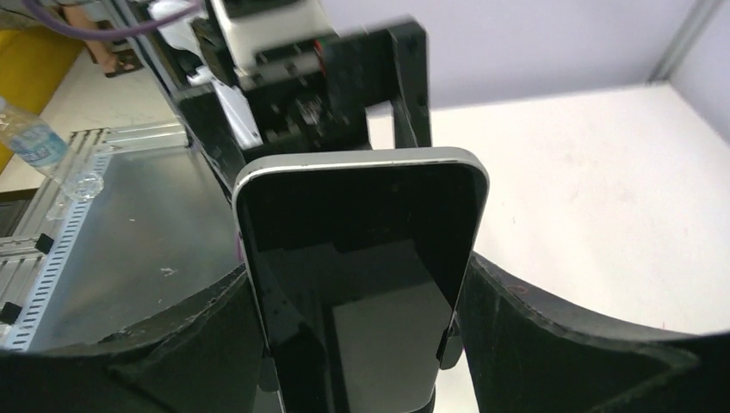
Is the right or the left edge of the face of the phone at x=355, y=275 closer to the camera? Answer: Left.
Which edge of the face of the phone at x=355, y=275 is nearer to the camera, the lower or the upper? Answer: Upper.
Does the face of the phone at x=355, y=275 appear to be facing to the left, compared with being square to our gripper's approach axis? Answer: No.
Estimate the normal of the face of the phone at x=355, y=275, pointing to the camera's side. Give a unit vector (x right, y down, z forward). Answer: (0.15, 0.57, -0.81)
